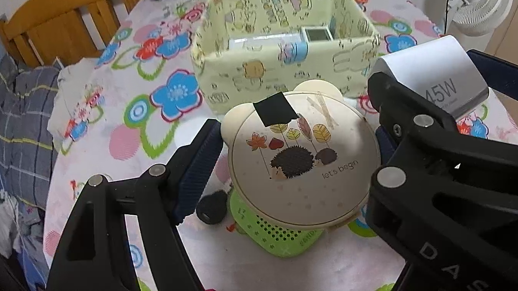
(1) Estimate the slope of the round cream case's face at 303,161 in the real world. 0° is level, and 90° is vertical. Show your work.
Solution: Normal (right, down, forward): [-0.10, -0.38, -0.92]
Up: [-0.12, -0.47, -0.88]
Result: 6 deg
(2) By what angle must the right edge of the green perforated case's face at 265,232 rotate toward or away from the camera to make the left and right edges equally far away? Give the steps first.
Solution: Normal (right, down, forward): [-0.13, -0.47, -0.87]
Result: Turn it 7 deg away from the camera
